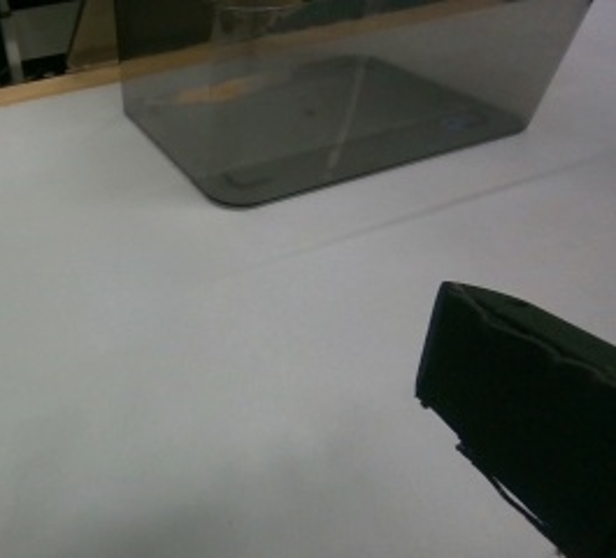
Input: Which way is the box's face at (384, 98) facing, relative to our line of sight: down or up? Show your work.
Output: Normal (right, down, forward): [0.57, 0.60, -0.56]
Result: down
